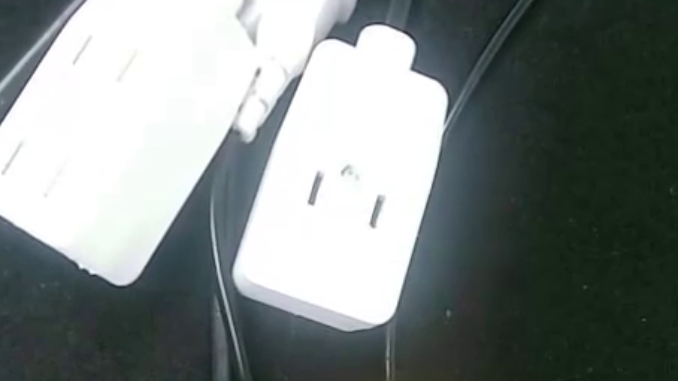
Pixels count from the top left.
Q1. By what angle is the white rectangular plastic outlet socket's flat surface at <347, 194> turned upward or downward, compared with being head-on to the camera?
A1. Up by 18 degrees.

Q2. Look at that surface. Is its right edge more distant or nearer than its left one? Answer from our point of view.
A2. More distant.

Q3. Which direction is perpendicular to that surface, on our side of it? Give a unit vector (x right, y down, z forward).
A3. (0.24, -0.30, -0.92)

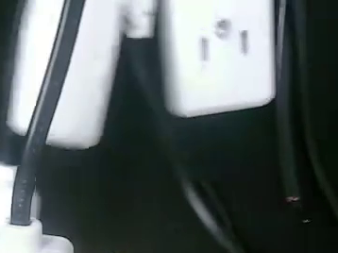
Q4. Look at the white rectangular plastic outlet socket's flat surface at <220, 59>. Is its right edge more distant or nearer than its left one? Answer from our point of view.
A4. More distant.

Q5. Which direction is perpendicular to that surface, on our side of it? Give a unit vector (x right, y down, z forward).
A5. (0.19, 0.07, -0.98)

